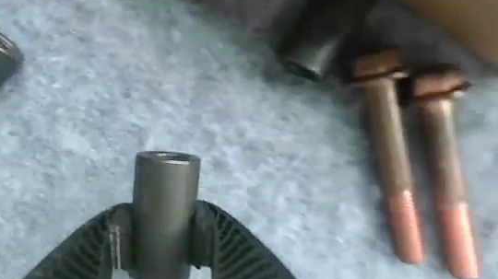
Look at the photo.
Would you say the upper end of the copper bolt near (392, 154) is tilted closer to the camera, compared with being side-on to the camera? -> yep
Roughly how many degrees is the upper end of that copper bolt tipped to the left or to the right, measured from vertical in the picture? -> left by 9°
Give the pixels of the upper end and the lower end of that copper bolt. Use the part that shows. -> (376, 52) and (411, 263)
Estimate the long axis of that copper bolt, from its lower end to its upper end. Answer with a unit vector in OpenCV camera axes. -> x=-0.21, y=-0.95, z=-0.23
